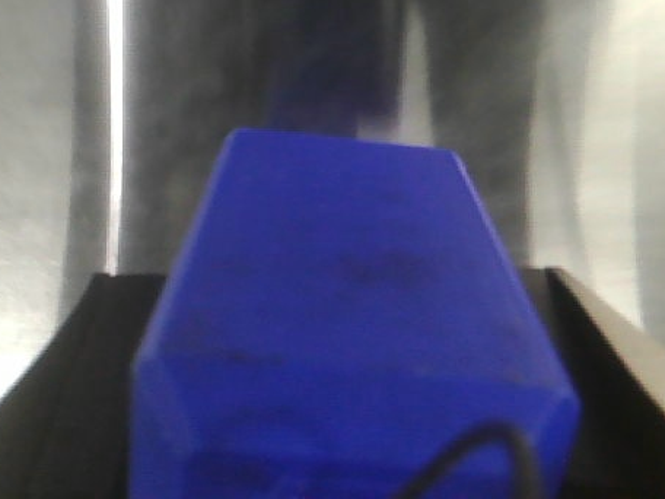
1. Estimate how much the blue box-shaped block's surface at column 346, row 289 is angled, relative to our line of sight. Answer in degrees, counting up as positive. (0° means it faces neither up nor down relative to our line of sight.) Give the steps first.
Normal (right, down, forward): (0.08, -0.83, -0.55)
Result: 53
